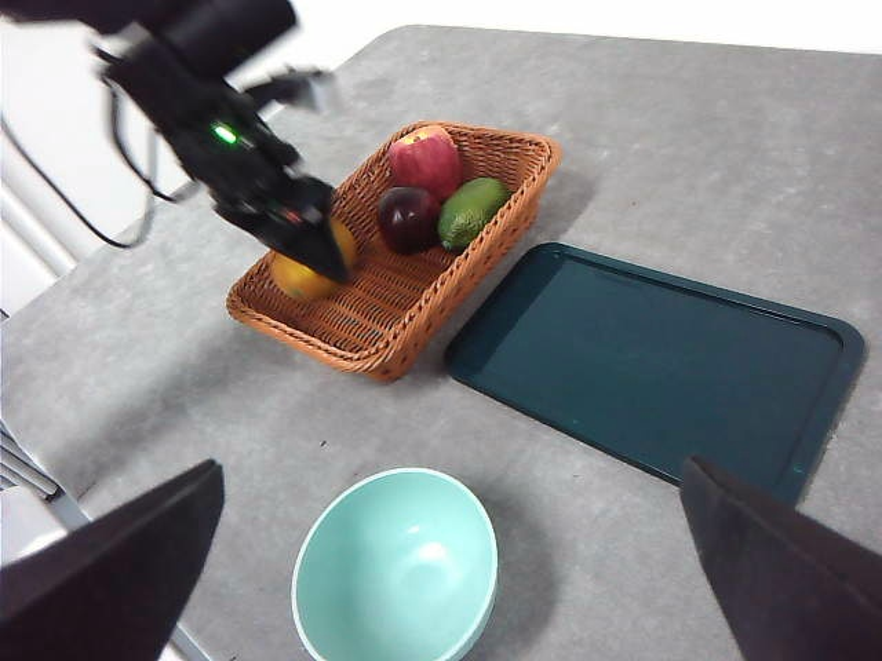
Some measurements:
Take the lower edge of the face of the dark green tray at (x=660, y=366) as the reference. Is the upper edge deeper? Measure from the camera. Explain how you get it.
Normal (right, down, forward): [-0.27, -0.65, -0.71]
Result: yep
